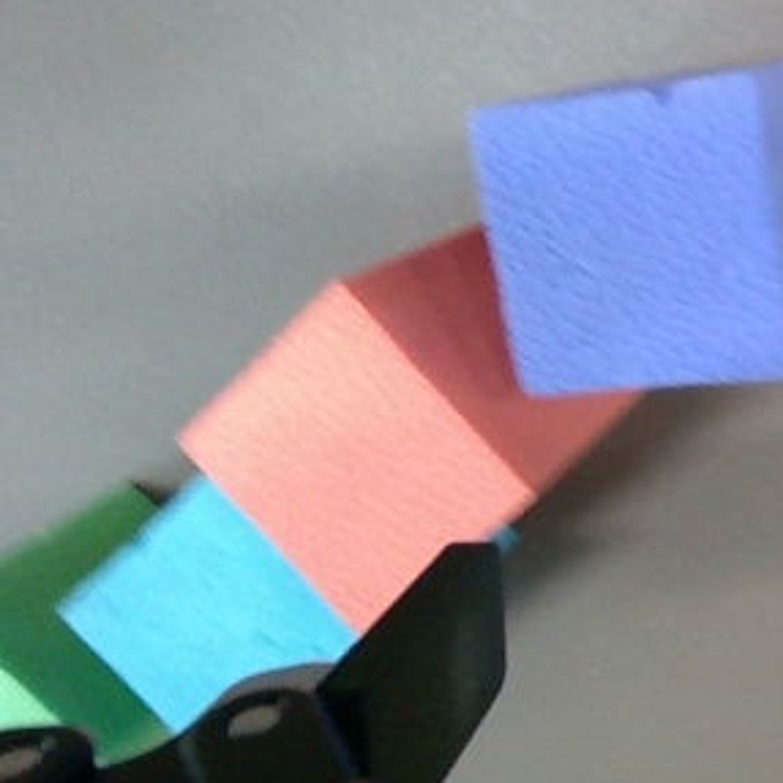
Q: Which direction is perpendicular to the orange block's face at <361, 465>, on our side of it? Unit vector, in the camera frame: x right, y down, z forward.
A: x=-0.54, y=0.35, z=-0.77
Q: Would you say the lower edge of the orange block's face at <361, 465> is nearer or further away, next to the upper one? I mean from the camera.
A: further away
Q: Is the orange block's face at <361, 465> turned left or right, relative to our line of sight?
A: left
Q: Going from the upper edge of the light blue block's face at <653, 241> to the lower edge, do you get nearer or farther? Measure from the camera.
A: farther
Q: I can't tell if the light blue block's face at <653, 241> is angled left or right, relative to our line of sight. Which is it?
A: left
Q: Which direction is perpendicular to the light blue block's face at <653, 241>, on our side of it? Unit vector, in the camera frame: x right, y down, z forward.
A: x=-0.54, y=0.35, z=-0.77
